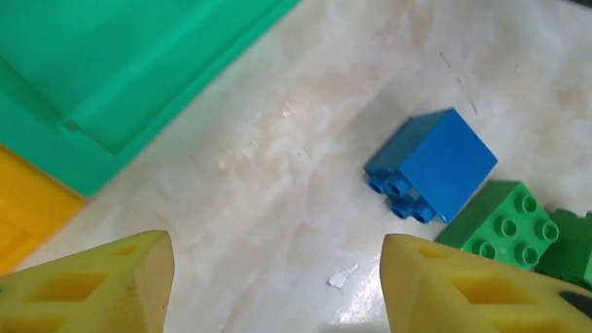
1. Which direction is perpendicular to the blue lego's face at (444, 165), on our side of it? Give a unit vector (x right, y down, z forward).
[0.24, -0.03, -0.97]
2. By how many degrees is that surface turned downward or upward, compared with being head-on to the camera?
3 deg up
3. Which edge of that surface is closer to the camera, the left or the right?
Left
